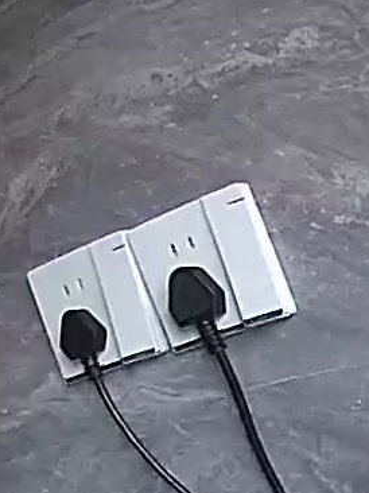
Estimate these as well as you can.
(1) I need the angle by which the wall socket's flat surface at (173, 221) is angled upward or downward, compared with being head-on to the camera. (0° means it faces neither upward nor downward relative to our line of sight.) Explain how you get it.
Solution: Normal (right, down, forward): (-0.54, -0.03, -0.84)
Result: Upward by 4 degrees.
